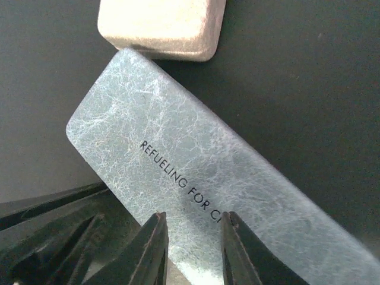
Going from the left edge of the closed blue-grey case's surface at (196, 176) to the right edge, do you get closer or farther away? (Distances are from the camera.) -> closer
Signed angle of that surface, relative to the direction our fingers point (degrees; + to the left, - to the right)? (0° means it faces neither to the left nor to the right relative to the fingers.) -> 20
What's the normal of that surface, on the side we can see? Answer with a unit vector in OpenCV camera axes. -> [-0.31, -0.05, -0.95]
